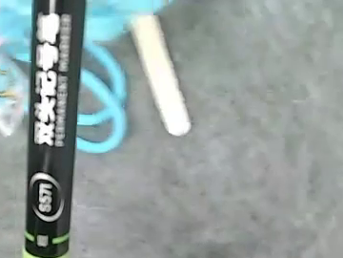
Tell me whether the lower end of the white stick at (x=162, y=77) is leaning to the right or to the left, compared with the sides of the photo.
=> right
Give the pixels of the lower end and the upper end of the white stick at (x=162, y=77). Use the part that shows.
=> (x=181, y=135) and (x=141, y=14)
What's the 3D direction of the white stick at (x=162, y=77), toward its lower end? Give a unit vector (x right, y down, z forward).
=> x=0.34, y=0.93, z=0.17
